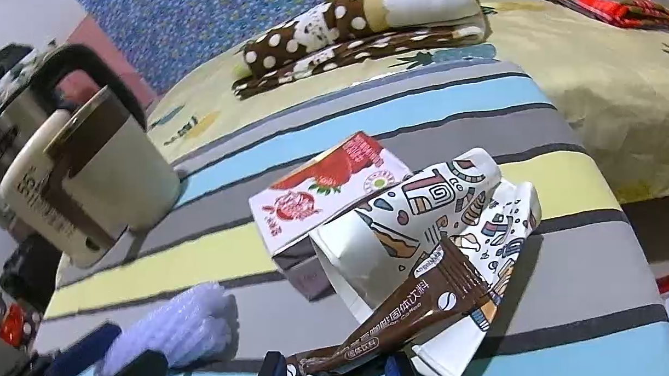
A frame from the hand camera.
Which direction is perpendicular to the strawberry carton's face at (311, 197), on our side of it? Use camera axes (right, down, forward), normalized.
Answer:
(-0.34, -0.72, -0.60)
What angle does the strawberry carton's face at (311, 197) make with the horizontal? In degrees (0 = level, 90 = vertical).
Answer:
4°.
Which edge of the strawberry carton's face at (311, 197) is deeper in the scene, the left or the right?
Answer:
Left.
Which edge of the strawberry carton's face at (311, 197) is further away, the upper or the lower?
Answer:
Upper.
